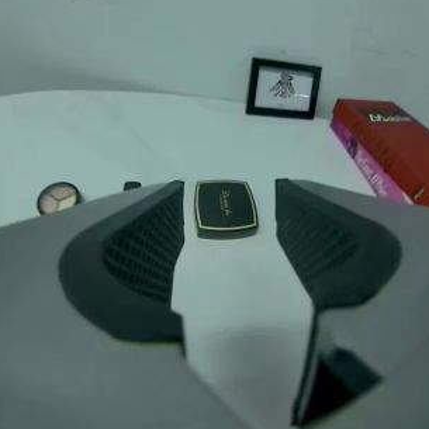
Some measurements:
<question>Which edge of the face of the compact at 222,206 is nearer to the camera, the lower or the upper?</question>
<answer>Lower</answer>
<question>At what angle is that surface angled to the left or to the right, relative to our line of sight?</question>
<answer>Right by 9 deg</answer>
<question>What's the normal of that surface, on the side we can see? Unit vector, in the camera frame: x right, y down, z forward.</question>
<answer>[0.11, -0.46, -0.88]</answer>
